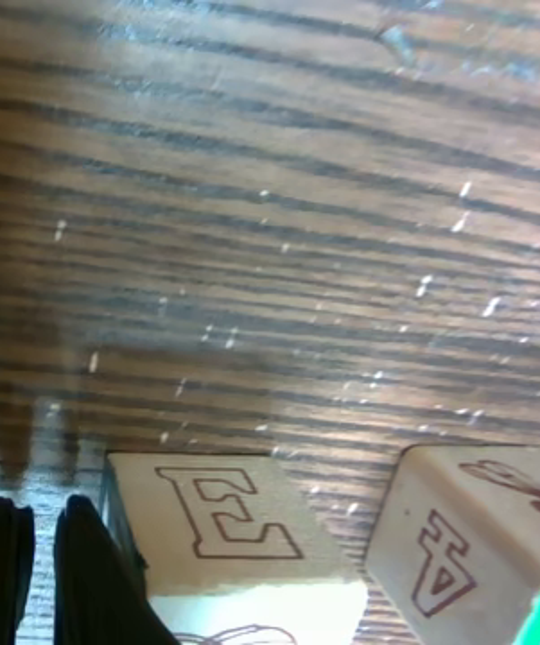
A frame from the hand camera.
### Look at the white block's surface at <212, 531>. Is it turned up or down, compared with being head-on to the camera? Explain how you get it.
Normal (right, down, forward): x=0.19, y=-0.91, z=-0.36
Result: up

